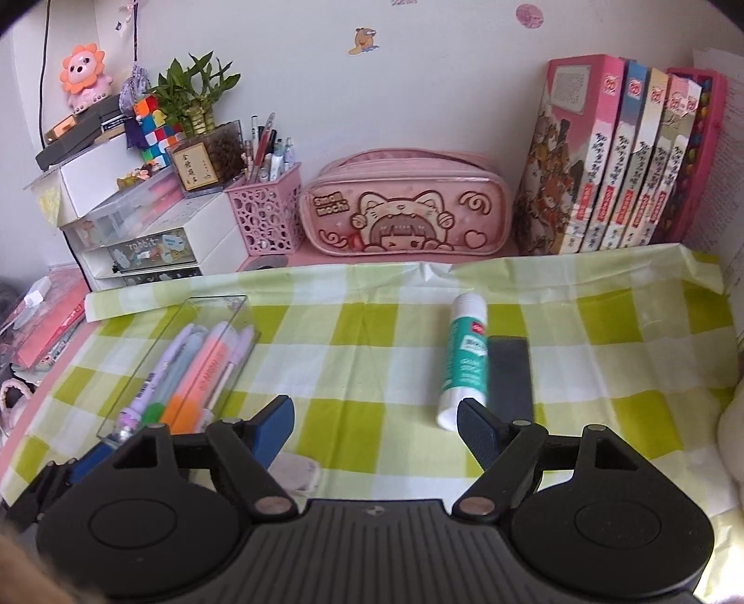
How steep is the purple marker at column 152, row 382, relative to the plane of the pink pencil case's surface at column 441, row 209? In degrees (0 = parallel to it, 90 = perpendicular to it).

89 degrees

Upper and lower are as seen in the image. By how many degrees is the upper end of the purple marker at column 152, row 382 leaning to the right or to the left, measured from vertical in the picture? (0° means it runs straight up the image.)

32 degrees to the right

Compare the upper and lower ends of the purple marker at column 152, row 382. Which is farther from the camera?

the upper end

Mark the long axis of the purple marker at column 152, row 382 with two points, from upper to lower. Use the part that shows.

column 192, row 322 and column 116, row 443

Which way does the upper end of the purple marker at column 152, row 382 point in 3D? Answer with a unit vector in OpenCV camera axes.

x=0.11, y=-0.57, z=0.81

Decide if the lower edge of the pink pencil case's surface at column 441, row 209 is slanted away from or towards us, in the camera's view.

away from us

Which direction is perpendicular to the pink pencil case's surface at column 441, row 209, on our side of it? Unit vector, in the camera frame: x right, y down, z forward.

x=-0.09, y=0.58, z=-0.81

